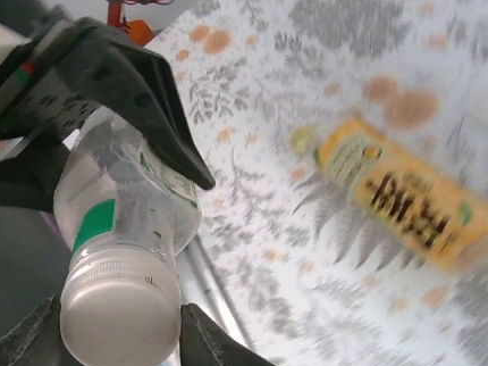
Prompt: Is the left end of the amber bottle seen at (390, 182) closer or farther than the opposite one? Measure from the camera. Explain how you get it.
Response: Ends: left (308, 117); right (484, 255)
Axis, right to left (right, down, forward): (-0.57, -0.61, 0.55)
Result: farther

